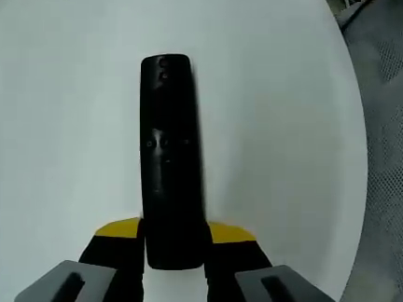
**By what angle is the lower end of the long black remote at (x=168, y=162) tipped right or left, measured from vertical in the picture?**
right by 3 deg

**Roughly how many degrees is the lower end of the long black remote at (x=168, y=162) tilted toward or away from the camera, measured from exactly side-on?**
toward by 6 deg

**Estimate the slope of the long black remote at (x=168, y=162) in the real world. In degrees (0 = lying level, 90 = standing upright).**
0 deg

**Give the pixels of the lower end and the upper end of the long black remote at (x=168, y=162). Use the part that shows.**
(x=174, y=269) and (x=163, y=54)

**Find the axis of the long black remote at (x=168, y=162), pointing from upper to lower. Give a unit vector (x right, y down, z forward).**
(0.08, 0.99, -0.12)

